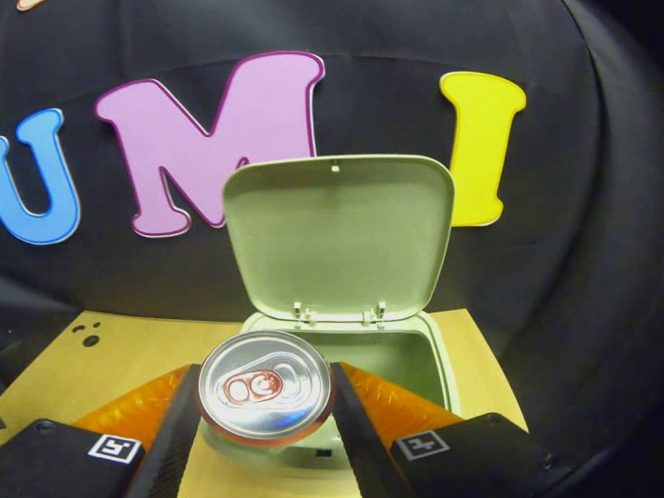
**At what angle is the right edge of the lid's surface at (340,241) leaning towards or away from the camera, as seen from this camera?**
Towards by 2°.

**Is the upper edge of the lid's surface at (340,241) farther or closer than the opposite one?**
Closer.

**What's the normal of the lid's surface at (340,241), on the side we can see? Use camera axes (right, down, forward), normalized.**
[-0.05, 0.55, -0.83]

